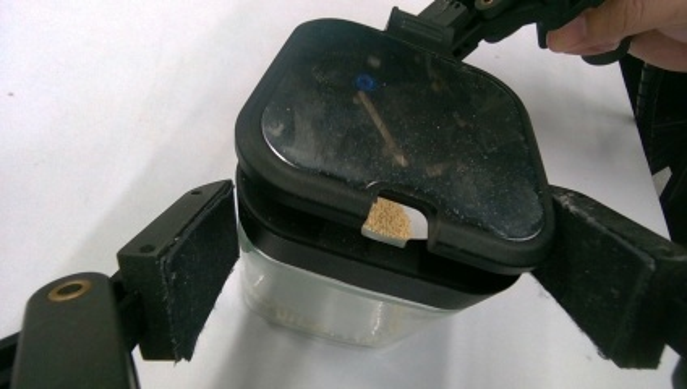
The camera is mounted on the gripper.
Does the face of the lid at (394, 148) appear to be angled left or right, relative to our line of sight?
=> right
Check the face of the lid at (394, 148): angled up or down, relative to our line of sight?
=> up
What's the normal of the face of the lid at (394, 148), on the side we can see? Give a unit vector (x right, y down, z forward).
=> x=0.21, y=-0.51, z=-0.84
